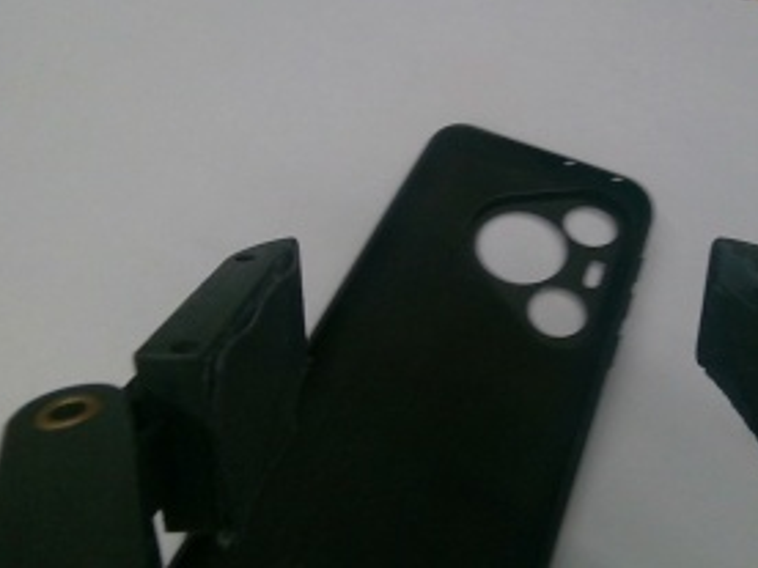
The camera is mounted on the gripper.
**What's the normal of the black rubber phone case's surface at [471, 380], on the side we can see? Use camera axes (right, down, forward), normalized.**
(-0.06, -0.50, -0.86)

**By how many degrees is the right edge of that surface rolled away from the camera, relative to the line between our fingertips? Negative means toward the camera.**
2

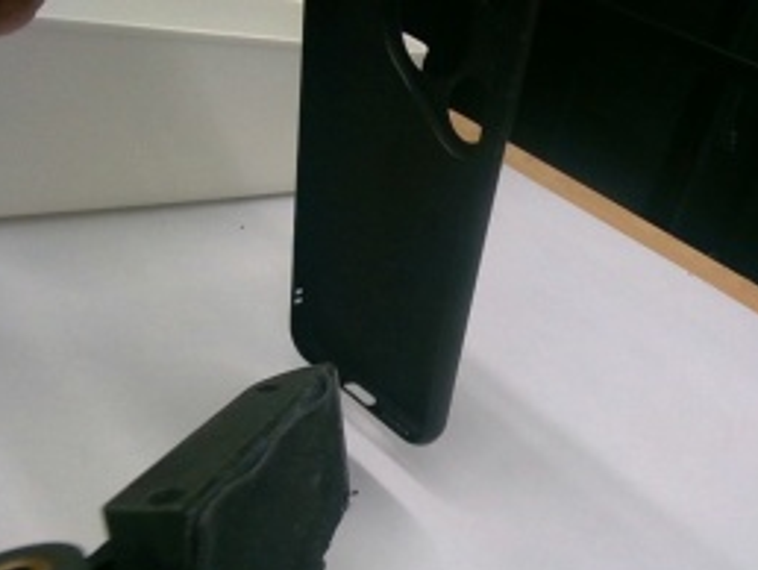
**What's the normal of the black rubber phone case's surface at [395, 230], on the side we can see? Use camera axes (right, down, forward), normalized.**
(-0.77, 0.22, -0.60)

